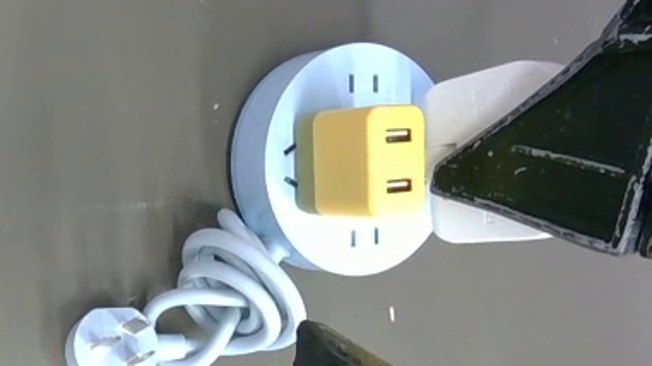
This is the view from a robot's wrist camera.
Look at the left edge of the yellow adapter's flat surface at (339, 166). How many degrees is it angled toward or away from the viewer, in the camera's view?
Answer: away from the viewer by 51 deg
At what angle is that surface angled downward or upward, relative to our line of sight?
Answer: downward by 3 deg
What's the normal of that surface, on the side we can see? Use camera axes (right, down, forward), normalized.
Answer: x=-0.78, y=0.04, z=-0.62
